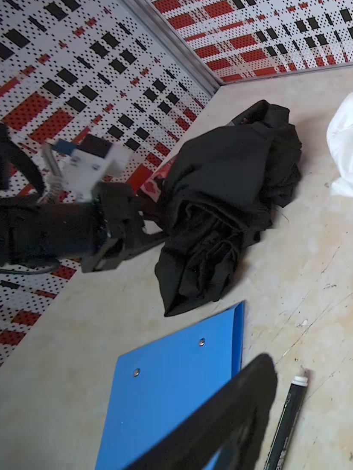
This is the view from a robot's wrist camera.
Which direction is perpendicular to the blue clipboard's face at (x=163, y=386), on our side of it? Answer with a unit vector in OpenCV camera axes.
(-0.74, -0.45, -0.51)
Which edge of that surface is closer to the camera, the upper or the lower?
Lower.
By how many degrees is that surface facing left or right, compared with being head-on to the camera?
Left by 51 degrees.
